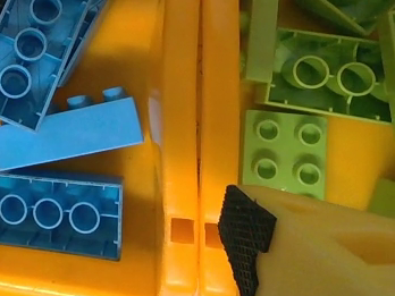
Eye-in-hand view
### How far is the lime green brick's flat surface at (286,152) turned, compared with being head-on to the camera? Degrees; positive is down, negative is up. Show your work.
Normal (right, down, forward): [0.12, 0.11, -0.99]
Result: 6

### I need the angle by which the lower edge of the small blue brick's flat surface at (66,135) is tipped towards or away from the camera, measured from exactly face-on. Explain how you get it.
Normal (right, down, forward): [0.09, 0.12, -0.99]
Result: 6° away from the camera.

